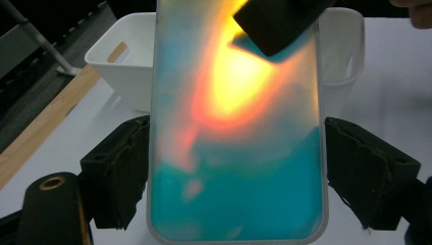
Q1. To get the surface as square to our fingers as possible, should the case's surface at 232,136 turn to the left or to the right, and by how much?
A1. 0 degrees.

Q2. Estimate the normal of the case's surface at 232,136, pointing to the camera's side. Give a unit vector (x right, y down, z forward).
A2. [0.00, -0.18, -0.98]

